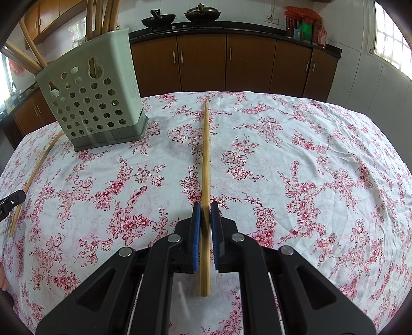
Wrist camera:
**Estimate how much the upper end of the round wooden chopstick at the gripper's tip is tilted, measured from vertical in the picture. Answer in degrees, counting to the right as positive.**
0

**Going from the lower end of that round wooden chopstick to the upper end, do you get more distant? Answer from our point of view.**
Yes

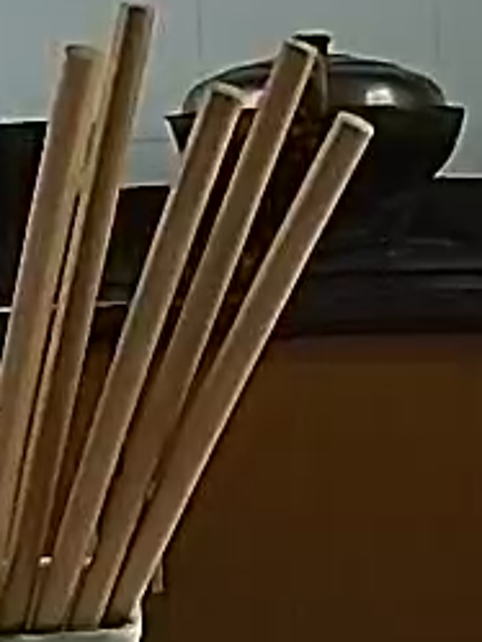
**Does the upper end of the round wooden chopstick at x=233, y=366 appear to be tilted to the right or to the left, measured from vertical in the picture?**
To the right

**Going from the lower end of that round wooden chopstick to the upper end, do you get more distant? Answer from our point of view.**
No

